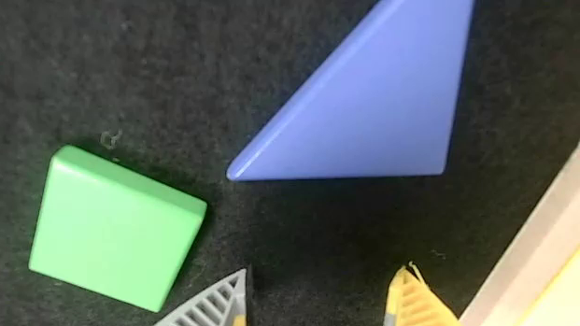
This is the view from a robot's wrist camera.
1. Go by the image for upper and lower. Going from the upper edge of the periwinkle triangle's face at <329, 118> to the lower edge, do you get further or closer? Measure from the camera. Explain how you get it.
Normal (right, down, forward): (-0.03, 0.44, -0.90)
Result: Further
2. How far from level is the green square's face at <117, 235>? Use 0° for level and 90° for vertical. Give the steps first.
Normal (right, down, forward): (0.03, 0.42, -0.91)
Up: (0.02, 0.43, -0.90)
Result: 1 degree
